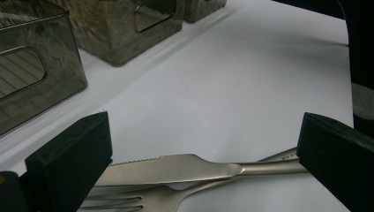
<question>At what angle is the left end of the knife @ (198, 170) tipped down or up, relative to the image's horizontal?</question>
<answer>Down by 2 degrees</answer>
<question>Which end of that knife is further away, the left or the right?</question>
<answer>Right</answer>
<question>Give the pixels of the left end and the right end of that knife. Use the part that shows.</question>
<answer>(96, 173) and (305, 166)</answer>
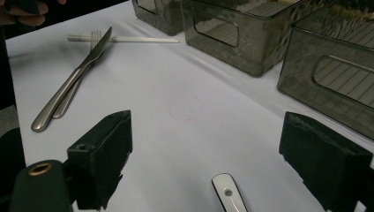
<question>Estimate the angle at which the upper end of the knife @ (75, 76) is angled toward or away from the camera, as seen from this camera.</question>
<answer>Away by 34 degrees</answer>
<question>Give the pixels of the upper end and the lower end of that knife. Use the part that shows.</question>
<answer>(114, 29) and (31, 129)</answer>
